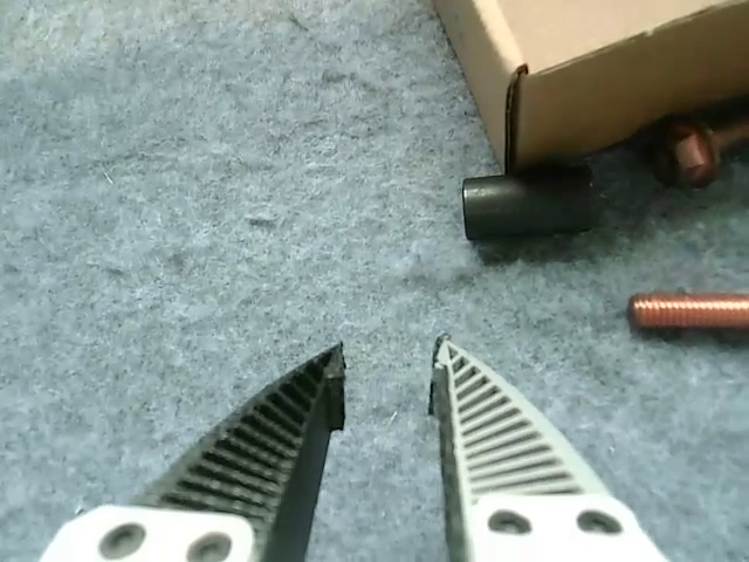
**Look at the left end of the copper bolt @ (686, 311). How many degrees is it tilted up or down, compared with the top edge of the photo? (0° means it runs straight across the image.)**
0°

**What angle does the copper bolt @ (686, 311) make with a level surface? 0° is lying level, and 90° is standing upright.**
7°

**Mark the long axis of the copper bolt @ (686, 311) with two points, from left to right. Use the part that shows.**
(629, 311) and (748, 311)

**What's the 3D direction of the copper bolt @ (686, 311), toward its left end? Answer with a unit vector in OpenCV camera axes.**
[-0.93, 0.01, 0.36]

